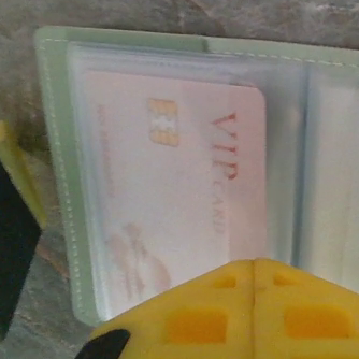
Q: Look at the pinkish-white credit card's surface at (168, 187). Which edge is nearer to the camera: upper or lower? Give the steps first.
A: Normal (right, down, forward): (-0.63, 0.34, -0.70)
Result: upper
